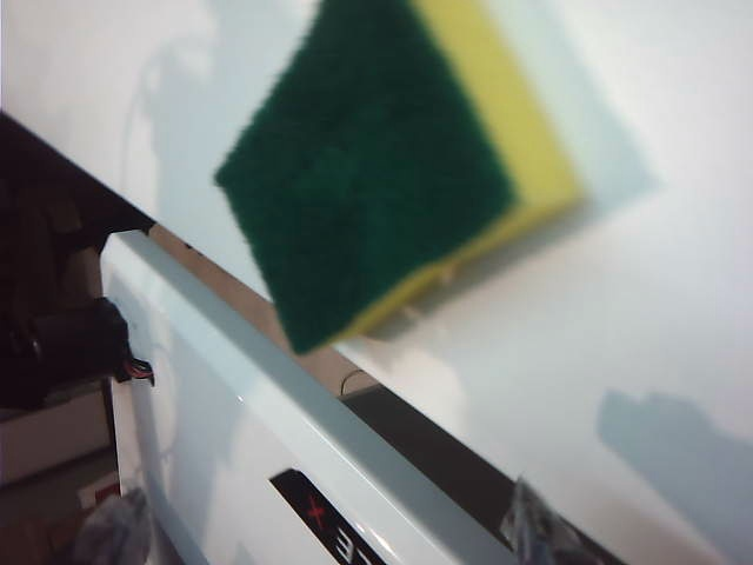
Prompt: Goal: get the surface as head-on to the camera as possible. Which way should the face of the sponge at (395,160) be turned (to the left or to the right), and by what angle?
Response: turn it right by 47 deg

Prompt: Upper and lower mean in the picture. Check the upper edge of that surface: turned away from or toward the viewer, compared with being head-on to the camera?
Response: toward

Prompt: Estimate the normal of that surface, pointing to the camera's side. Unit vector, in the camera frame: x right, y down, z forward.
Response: [-0.76, 0.25, -0.60]

